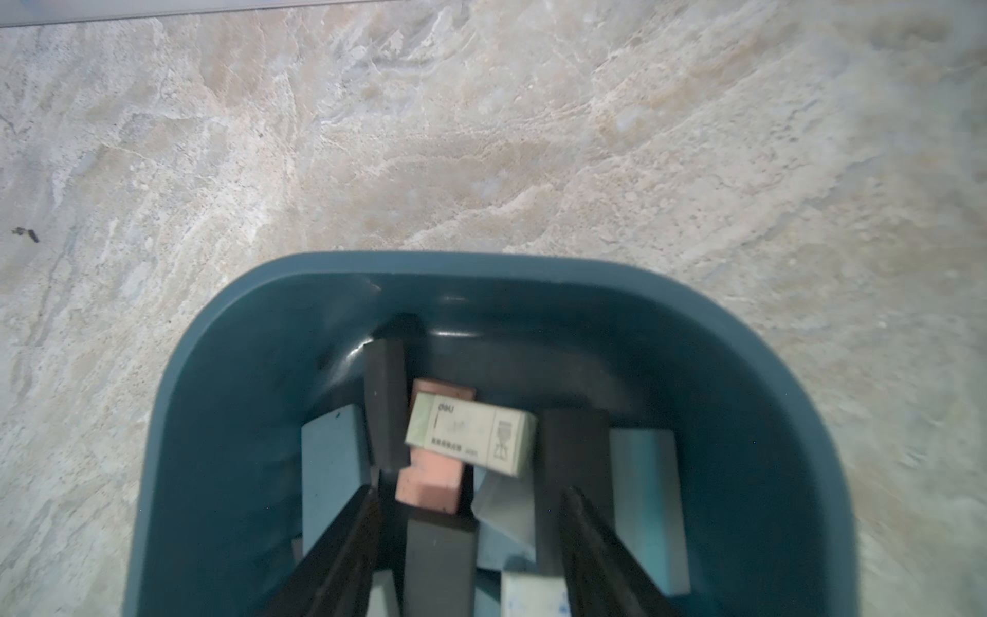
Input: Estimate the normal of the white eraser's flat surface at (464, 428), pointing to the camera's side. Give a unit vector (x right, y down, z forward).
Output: [-0.41, -0.30, -0.86]
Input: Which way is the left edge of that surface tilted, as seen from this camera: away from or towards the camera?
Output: away
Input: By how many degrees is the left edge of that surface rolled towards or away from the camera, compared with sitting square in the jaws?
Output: 27 deg away
